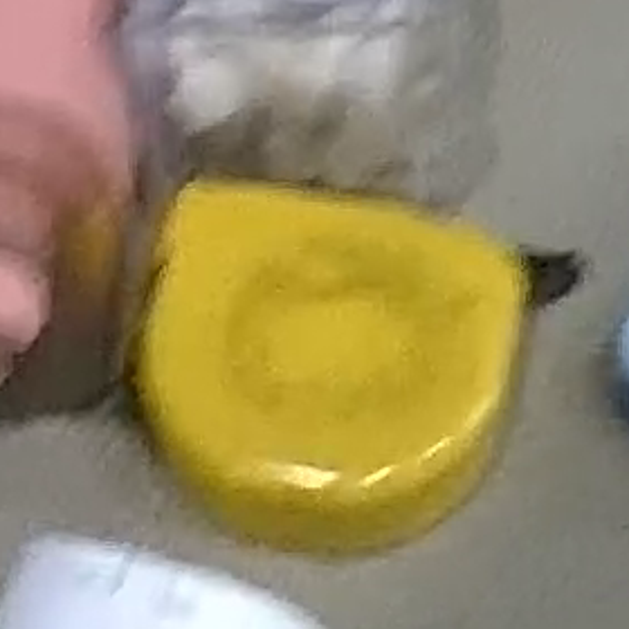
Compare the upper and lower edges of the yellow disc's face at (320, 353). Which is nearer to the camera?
lower
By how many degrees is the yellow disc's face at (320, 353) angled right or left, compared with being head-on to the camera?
left by 1 deg
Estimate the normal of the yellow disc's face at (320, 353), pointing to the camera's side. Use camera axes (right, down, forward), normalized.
[-0.02, -0.50, -0.86]
